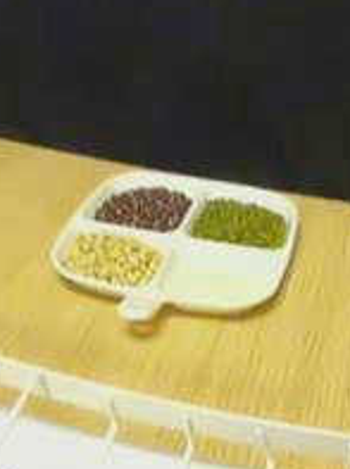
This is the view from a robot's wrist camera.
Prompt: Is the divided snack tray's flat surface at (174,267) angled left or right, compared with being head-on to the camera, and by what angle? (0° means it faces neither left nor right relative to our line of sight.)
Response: Left by 2°.

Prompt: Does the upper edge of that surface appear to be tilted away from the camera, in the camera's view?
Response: Yes.

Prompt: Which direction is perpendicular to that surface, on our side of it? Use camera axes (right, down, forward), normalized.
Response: [-0.01, -0.85, -0.52]

